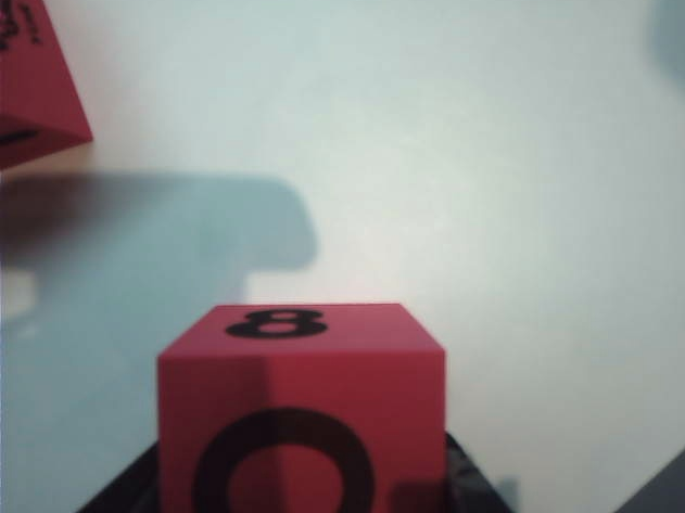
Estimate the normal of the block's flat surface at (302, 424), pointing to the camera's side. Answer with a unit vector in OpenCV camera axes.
(0.05, 0.10, -0.99)
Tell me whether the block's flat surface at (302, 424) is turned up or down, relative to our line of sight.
Down
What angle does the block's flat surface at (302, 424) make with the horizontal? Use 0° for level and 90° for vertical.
2°
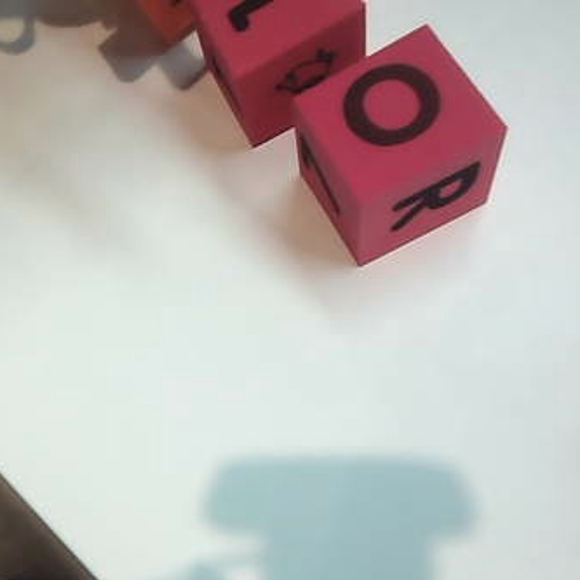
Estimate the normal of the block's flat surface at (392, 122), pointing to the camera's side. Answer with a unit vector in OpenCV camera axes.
(-0.08, -0.38, -0.92)
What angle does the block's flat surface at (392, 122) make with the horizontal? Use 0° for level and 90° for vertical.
1°
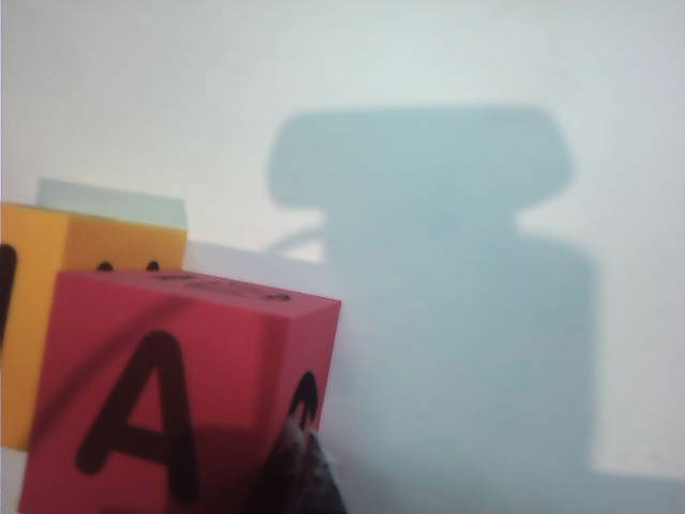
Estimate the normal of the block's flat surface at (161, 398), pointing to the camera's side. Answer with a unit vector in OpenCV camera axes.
(-0.16, -0.06, -0.98)
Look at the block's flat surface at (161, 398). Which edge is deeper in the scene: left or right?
The left edge
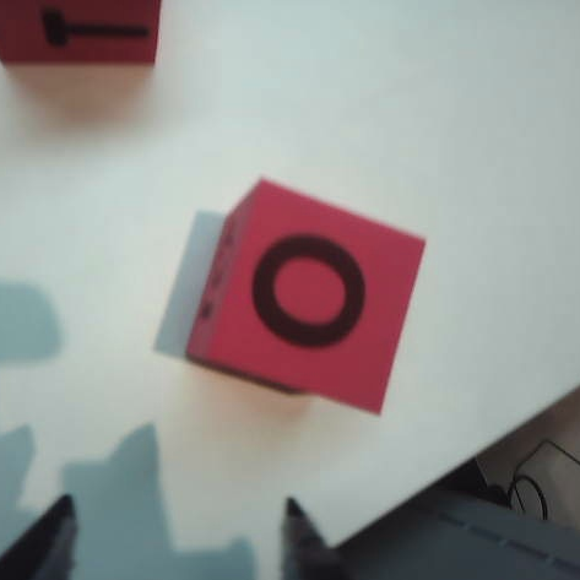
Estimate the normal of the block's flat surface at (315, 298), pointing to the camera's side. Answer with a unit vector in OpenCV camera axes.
(0.28, -0.07, -0.96)
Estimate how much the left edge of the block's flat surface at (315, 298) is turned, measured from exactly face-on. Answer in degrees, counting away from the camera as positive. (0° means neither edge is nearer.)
-19
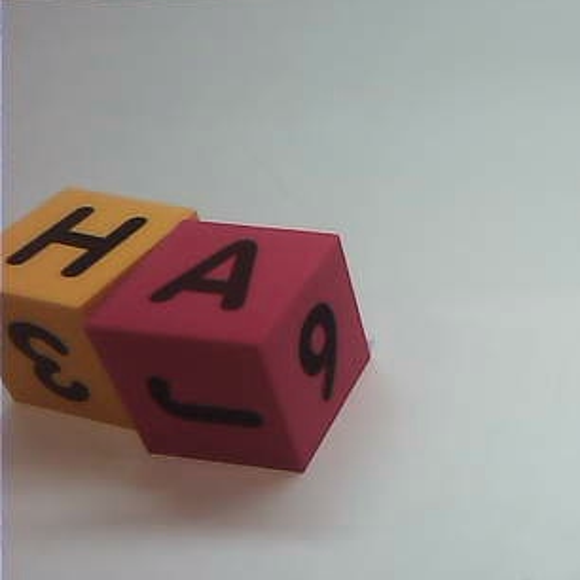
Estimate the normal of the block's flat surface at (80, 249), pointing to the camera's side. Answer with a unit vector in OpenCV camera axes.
(-0.23, -0.78, -0.58)
